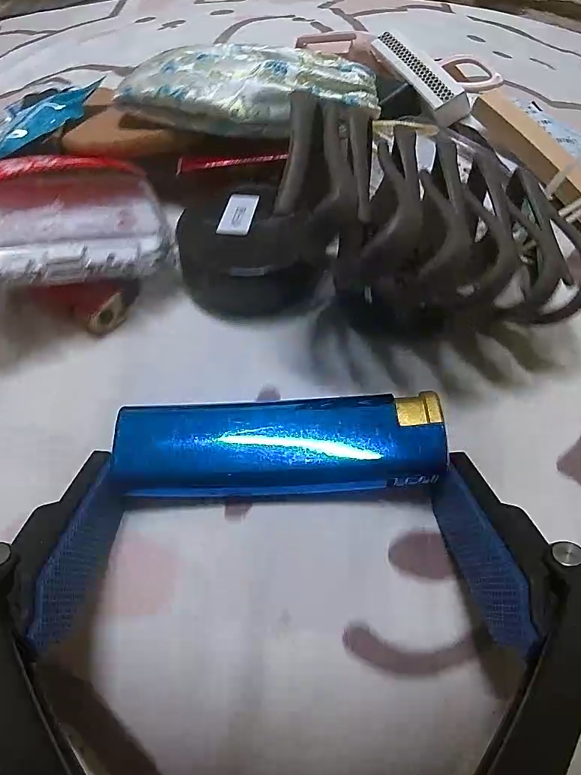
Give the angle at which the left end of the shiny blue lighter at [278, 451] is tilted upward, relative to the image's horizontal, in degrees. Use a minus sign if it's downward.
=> -3
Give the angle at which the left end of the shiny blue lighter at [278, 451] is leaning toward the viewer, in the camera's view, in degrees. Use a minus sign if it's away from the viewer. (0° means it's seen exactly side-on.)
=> -2
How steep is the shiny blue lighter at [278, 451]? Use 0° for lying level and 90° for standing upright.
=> 1°.
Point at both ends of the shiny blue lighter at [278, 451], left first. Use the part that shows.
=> [109, 454] and [446, 438]
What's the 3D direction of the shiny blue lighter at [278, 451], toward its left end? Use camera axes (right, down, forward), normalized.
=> [-1.00, 0.05, 0.00]
